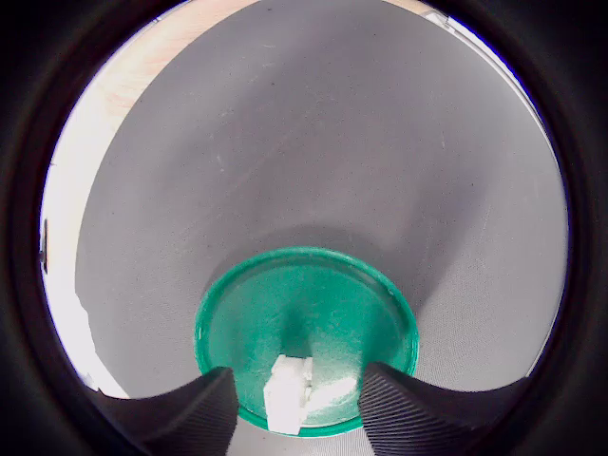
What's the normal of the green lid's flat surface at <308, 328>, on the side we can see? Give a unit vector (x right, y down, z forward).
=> [-0.10, -0.04, -0.99]
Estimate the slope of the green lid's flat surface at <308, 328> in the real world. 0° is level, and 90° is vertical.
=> 1 degree
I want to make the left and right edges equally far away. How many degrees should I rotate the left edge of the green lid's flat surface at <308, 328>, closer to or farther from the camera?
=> turn it 5 degrees closer to the camera
